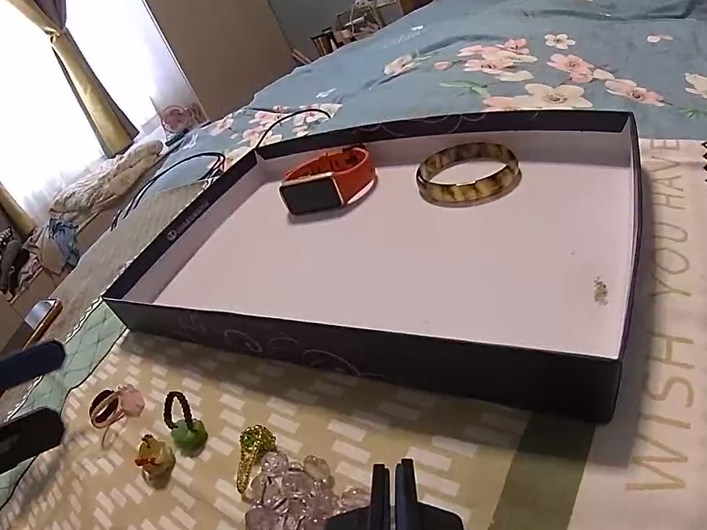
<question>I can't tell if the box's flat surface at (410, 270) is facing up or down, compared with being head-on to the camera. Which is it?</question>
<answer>up</answer>
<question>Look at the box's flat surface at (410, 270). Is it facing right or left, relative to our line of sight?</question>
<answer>left</answer>
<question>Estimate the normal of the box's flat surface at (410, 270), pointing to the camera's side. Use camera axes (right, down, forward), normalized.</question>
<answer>x=-0.36, y=-0.75, z=-0.55</answer>
